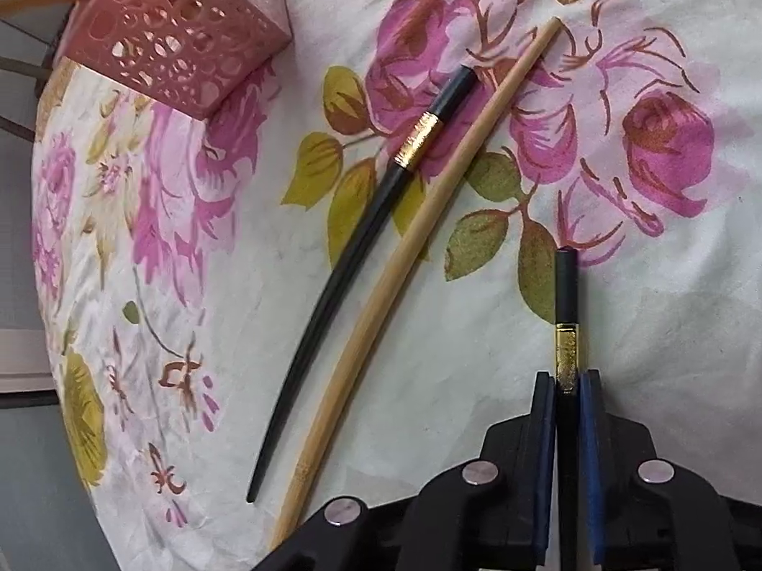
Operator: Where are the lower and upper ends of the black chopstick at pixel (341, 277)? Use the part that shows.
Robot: (250, 502) and (470, 69)
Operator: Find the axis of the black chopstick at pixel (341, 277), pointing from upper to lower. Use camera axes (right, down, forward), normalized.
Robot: (-0.48, 0.84, 0.24)
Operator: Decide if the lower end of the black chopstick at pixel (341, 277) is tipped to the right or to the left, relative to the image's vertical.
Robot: to the left
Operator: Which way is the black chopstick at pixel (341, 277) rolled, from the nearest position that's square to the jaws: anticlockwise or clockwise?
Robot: clockwise
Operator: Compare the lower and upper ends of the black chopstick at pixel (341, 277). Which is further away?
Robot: the lower end
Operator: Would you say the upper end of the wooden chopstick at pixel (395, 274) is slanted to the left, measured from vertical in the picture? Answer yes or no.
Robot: no
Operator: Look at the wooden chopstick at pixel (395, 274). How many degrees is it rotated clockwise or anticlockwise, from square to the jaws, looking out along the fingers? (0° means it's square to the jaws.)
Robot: clockwise by 31 degrees
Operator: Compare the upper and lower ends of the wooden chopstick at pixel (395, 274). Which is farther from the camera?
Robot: the lower end
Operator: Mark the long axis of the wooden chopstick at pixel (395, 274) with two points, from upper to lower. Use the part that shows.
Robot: (558, 18) and (279, 551)
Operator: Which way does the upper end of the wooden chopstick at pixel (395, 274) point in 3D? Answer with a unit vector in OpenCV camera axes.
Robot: (0.46, -0.86, -0.21)
